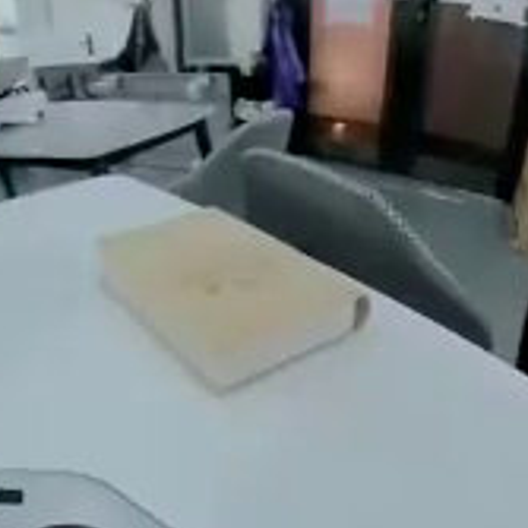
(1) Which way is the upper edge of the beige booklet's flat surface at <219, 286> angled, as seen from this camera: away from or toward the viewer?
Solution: Away.
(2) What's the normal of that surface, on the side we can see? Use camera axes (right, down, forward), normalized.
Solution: [0.06, -0.88, -0.47]
